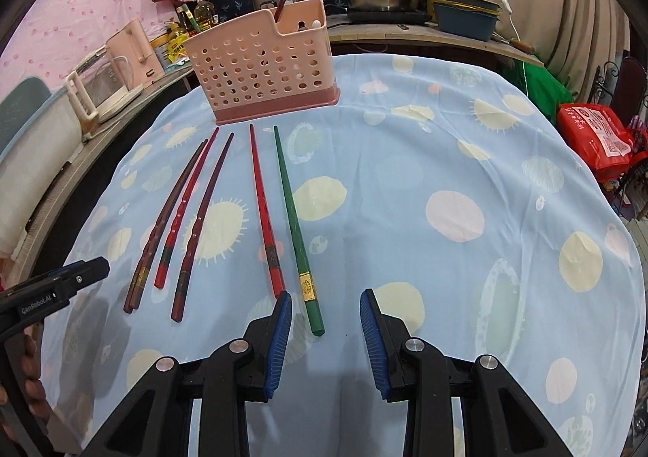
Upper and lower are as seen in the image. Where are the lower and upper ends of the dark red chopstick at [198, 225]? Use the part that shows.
[176, 321] and [232, 132]
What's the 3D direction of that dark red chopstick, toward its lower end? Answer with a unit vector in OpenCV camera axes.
[0.05, 0.79, -0.61]
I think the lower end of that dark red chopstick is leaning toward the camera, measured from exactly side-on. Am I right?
yes
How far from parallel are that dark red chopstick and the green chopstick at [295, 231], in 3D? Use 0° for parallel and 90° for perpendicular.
10 deg
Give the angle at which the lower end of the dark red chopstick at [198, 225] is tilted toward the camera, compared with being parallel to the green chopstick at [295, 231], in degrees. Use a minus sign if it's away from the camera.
-7
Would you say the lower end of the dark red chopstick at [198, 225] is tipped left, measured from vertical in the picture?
yes
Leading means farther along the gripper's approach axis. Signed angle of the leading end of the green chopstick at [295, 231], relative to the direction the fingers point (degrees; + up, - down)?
38
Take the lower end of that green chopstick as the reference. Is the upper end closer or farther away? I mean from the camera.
farther away
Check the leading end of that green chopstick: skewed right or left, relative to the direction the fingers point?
left
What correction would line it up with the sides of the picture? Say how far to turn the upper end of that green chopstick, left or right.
turn it right by 12 deg
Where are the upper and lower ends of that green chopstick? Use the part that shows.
[275, 125] and [319, 336]
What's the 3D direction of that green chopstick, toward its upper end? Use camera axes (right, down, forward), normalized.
[-0.23, -0.75, 0.62]
